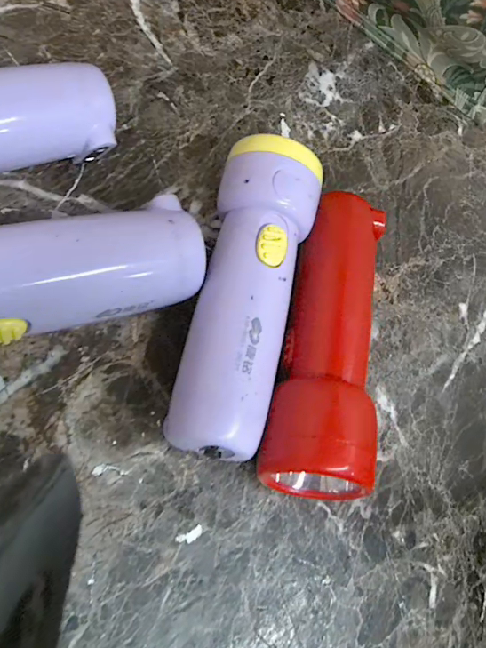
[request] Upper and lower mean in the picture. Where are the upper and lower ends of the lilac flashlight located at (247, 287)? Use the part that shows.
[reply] (278, 136) and (212, 457)
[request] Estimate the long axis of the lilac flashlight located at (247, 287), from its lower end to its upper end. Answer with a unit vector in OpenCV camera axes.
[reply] [0.19, -0.94, 0.29]
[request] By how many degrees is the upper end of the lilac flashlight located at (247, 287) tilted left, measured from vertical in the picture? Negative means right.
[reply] -12
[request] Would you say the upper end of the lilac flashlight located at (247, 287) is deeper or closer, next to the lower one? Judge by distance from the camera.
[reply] Deeper.
